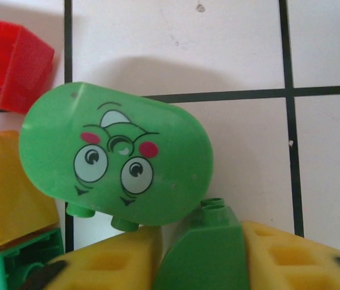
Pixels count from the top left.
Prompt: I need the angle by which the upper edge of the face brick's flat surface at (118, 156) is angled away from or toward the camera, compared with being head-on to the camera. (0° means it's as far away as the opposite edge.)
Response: 0 degrees.

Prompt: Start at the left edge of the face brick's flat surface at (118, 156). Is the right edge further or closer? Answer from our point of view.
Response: Closer.

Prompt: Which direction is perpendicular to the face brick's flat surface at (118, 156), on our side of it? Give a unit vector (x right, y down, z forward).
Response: x=-0.15, y=-0.05, z=-0.99

